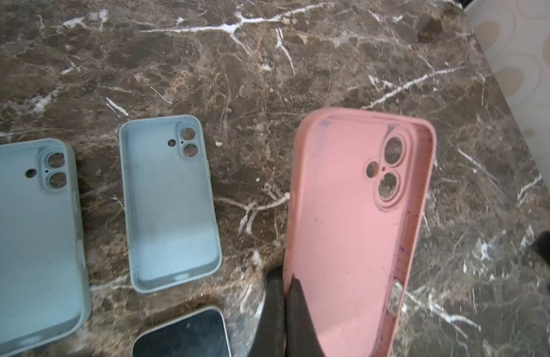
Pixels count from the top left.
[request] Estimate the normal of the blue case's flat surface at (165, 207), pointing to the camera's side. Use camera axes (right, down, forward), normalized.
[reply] (0.20, -0.23, -0.95)
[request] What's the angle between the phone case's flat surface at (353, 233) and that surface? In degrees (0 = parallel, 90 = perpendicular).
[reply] 22 deg.
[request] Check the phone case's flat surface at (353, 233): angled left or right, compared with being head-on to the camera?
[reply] Right.
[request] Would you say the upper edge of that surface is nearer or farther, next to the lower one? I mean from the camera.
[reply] Nearer.
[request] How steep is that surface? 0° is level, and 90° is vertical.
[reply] 23 deg.
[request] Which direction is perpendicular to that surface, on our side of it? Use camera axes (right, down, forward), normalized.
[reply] (0.27, 0.15, -0.95)
